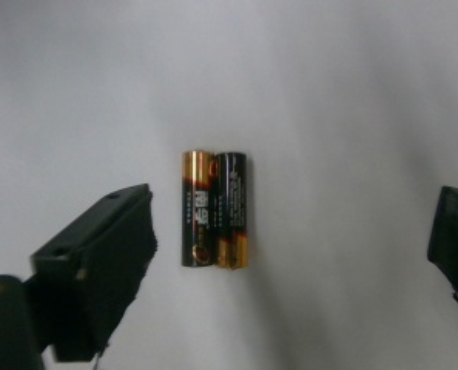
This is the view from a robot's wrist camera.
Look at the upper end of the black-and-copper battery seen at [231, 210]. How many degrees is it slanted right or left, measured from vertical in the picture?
Left by 1 degree
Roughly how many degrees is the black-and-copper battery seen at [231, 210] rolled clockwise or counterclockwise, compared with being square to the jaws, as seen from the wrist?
Counterclockwise by 2 degrees
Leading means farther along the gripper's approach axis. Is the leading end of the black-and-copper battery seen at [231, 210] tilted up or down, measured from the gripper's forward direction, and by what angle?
Up by 68 degrees
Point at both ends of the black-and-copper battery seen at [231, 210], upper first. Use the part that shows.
[230, 153] and [232, 269]
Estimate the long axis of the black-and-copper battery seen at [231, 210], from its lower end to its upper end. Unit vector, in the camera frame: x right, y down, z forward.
[-0.02, -1.00, 0.07]
